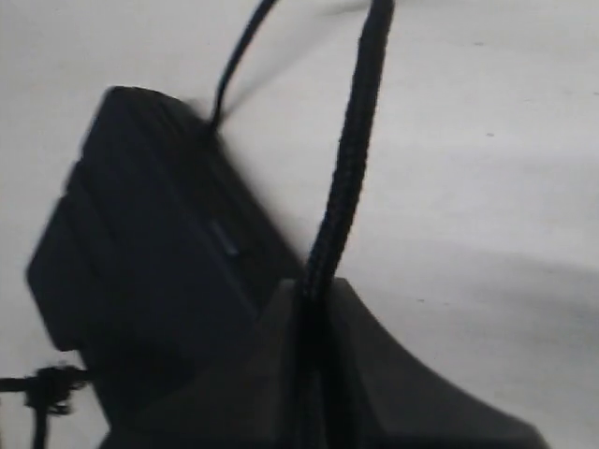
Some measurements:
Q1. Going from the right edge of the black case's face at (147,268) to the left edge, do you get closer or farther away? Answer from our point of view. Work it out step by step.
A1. Normal (right, down, forward): [-0.61, 0.04, -0.79]
Result: farther away

